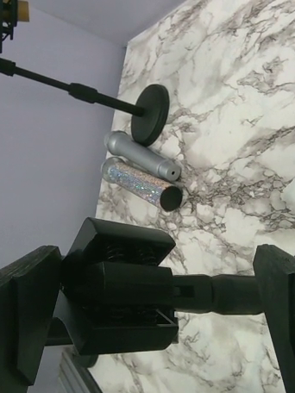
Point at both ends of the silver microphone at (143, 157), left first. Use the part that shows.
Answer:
(106, 135) and (178, 178)
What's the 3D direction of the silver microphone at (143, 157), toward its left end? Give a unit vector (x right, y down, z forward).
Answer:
x=-0.47, y=-0.36, z=0.80
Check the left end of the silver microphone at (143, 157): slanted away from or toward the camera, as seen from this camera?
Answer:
Away.
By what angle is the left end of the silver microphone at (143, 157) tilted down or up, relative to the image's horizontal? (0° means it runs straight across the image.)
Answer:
Up by 31°.
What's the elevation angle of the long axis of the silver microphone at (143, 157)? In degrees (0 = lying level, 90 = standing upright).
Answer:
4°.
